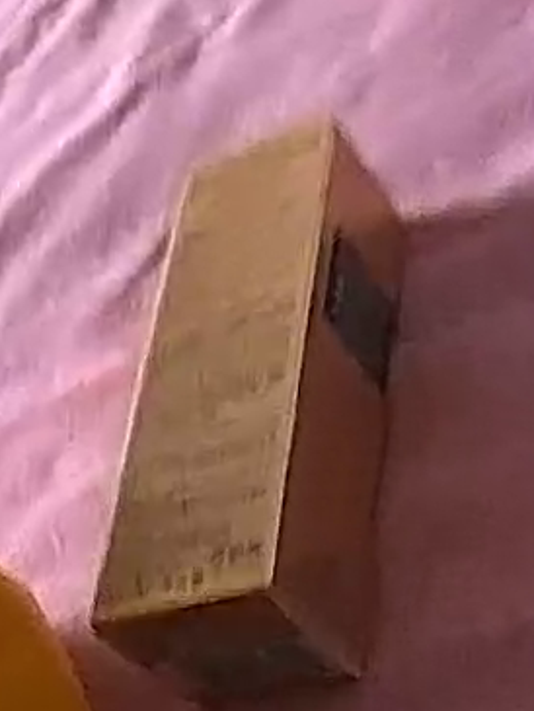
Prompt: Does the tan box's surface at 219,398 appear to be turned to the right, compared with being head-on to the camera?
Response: No.

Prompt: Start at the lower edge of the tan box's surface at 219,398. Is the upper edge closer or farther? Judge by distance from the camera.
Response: Farther.

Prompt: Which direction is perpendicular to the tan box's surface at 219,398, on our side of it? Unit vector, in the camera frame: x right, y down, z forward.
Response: x=-0.46, y=-0.62, z=-0.63

